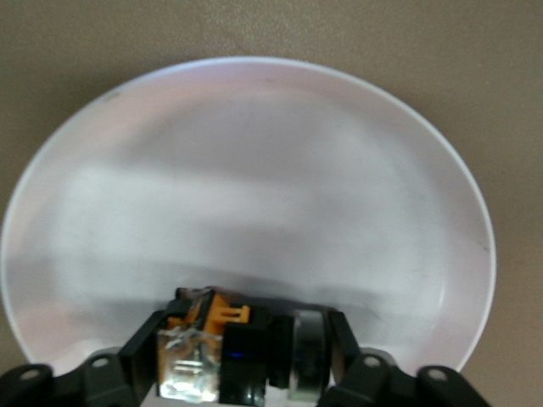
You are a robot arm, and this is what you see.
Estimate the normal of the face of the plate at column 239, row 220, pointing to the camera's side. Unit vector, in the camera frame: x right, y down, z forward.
x=0.02, y=0.35, z=-0.93
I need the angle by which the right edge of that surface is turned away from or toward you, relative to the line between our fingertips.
Away from me by 1°.
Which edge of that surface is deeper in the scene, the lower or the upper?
The lower edge.
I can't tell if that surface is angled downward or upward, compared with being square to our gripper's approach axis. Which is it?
Downward.
